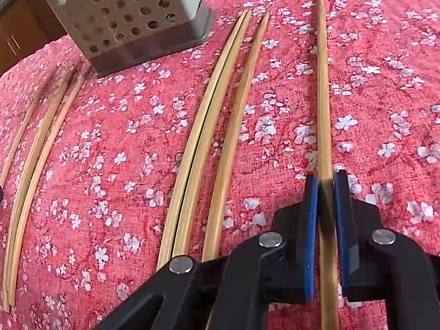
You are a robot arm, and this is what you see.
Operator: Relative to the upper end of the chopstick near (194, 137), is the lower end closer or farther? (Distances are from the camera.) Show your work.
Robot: Ends: lower (161, 270); upper (245, 9)
Axis, upper to lower (right, down, forward): (-0.22, 0.87, -0.44)
Result: Closer
